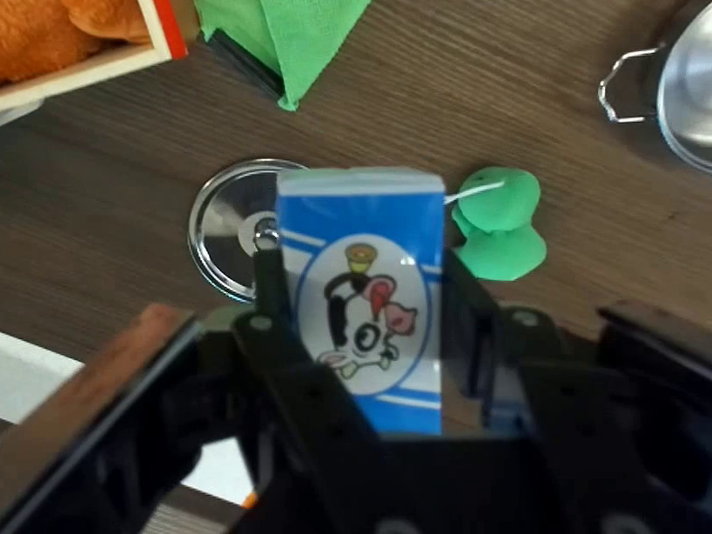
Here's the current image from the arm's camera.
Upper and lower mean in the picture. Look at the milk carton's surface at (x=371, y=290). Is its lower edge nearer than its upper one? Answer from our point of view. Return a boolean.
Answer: False
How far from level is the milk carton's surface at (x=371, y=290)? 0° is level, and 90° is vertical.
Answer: 16°
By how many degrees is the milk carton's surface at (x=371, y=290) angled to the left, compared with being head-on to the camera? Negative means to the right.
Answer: -3
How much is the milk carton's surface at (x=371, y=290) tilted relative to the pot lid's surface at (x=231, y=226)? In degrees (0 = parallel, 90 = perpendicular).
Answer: 16°
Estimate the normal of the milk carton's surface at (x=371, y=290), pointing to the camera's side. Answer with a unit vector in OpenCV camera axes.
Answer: x=0.03, y=0.23, z=-0.97
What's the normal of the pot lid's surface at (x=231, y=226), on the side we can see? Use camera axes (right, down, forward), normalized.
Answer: x=0.06, y=0.49, z=-0.87
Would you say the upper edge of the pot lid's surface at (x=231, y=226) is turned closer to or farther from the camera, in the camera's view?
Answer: Closer to the camera
